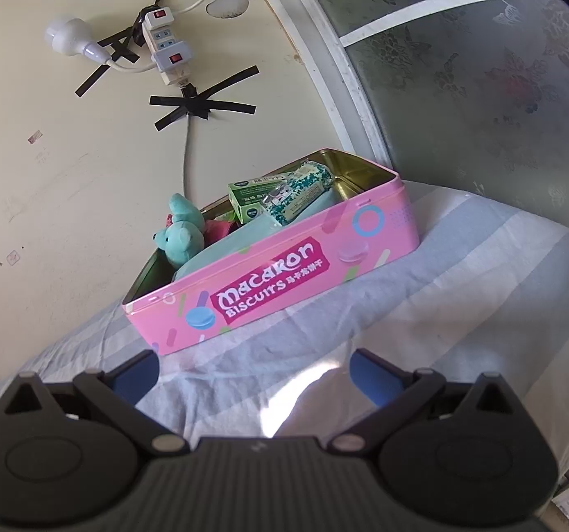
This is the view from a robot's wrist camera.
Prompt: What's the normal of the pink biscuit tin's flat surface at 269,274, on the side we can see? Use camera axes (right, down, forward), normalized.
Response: (0.09, 0.44, -0.89)

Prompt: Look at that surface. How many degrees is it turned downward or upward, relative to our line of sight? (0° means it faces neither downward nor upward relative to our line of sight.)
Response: down by 28 deg

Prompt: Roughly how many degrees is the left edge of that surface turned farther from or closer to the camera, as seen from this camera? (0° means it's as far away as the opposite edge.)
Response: closer by 3 deg

